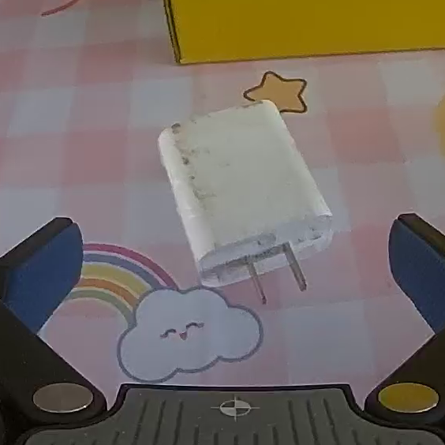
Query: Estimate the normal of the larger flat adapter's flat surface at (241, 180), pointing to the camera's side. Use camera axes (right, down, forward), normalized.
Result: (-0.07, -0.49, -0.87)
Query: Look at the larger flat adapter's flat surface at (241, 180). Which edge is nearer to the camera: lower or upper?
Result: the lower edge
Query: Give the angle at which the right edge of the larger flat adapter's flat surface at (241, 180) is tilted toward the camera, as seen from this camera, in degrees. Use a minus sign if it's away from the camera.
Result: 3
